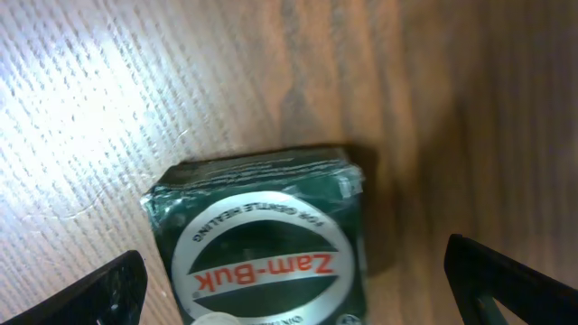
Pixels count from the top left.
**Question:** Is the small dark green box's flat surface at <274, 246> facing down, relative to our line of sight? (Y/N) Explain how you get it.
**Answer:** Normal (right, down, forward): [0.03, 0.28, -0.96]
Result: Y

